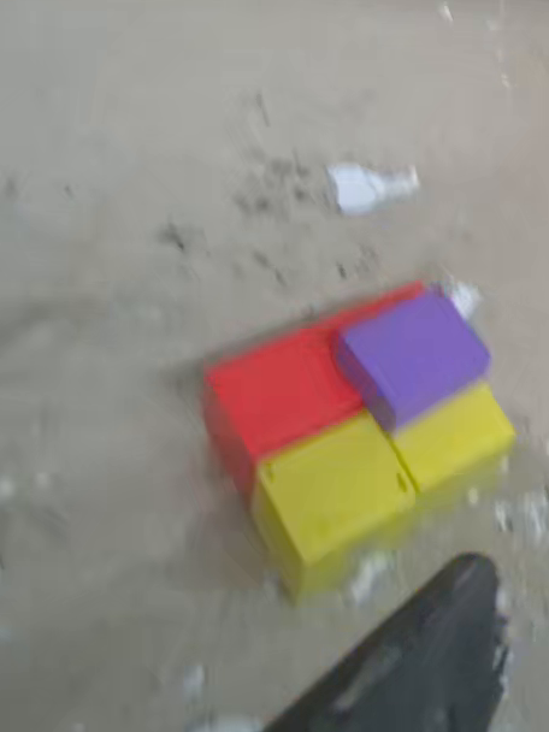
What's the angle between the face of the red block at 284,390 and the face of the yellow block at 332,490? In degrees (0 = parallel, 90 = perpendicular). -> 0°
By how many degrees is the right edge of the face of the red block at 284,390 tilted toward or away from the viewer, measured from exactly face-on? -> 0°
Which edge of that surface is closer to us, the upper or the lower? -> lower
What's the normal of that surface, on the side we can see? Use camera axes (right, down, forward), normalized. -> x=0.00, y=-0.50, z=-0.86
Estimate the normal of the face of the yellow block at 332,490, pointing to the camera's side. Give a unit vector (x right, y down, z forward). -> x=-0.01, y=-0.50, z=-0.86
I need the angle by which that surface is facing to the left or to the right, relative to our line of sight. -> right by 1°
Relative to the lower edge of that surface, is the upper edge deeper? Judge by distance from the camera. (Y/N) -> Y
